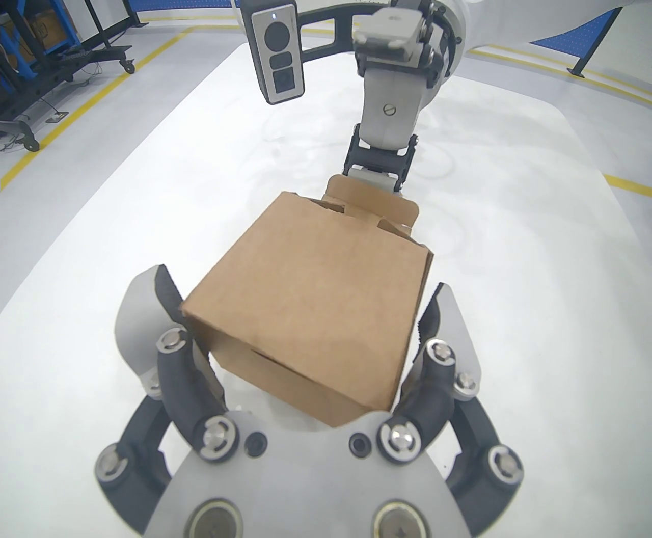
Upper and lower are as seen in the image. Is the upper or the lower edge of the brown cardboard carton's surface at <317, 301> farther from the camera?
the upper edge
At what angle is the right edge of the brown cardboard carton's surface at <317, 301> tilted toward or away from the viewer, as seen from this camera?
4 deg away from the viewer
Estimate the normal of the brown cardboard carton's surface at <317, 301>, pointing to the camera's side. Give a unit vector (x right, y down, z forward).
[0.10, -0.54, -0.84]
